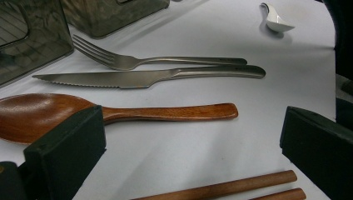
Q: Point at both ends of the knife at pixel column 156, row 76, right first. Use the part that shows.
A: column 265, row 68 and column 34, row 84
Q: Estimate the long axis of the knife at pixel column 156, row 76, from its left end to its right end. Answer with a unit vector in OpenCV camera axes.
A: (0.95, -0.11, 0.30)
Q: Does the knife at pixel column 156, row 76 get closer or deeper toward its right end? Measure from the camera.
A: Deeper
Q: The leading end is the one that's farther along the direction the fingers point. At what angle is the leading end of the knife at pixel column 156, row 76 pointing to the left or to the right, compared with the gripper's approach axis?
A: 72° right
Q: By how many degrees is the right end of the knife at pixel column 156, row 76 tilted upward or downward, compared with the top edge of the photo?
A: 4° up
